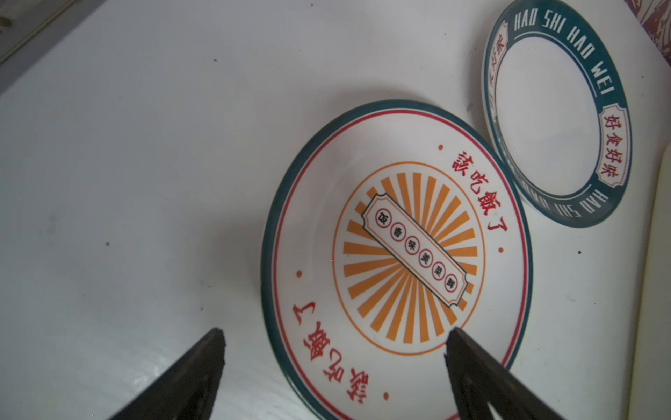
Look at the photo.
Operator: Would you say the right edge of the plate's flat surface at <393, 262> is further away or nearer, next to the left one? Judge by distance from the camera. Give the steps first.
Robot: Normal (right, down, forward): [0.32, -0.06, -0.95]
Result: Further away.
